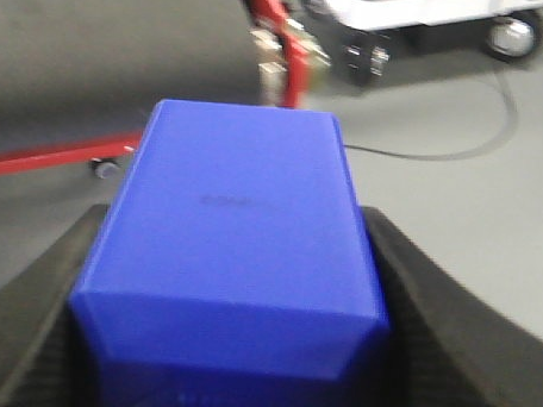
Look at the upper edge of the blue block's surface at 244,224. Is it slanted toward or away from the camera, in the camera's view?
away

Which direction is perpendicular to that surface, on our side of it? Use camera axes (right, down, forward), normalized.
x=0.09, y=-0.79, z=-0.61

